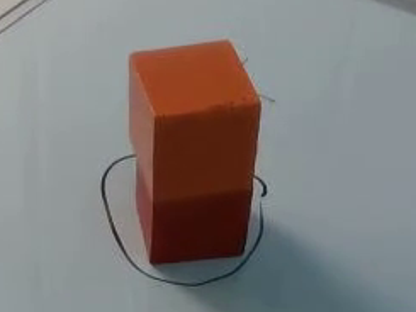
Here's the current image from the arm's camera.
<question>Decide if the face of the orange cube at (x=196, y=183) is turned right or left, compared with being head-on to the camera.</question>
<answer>Right</answer>
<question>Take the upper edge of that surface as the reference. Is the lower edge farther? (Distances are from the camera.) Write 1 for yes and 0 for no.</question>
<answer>1</answer>
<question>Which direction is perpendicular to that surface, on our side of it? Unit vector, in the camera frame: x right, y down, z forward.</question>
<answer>(0.23, 0.67, -0.71)</answer>
